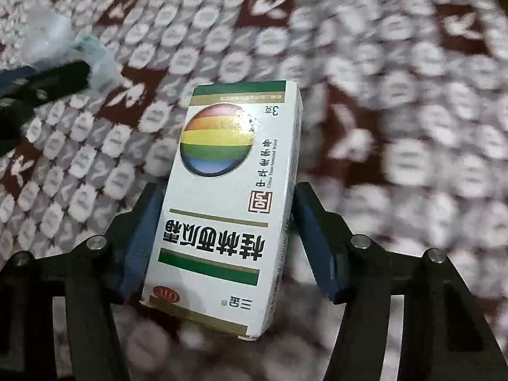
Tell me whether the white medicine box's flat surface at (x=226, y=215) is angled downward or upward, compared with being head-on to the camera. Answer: upward
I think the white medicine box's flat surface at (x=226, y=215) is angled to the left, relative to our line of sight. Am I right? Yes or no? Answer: yes
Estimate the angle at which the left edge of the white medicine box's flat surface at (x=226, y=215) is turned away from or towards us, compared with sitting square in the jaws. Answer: away from us by 20 degrees
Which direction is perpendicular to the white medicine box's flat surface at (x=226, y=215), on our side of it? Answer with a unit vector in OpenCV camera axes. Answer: (-0.23, -0.26, -0.94)
